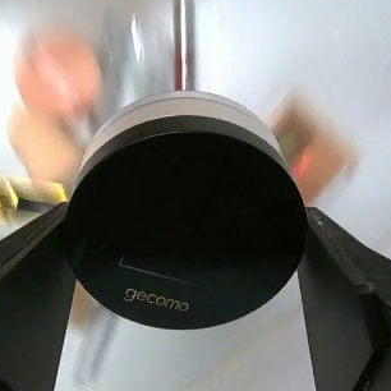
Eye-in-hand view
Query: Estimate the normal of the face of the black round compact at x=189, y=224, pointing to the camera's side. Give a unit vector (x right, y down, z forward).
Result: x=0.06, y=0.40, z=-0.91
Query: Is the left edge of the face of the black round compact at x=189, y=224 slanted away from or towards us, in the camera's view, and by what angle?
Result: Towards by 3°.
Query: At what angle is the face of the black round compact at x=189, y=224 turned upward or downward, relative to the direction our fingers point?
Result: Up by 31°.
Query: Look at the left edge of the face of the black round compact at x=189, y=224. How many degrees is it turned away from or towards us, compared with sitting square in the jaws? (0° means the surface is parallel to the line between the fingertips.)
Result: Towards by 5°.
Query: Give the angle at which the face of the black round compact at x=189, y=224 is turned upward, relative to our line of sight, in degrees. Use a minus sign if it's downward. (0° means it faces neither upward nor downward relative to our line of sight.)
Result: -27
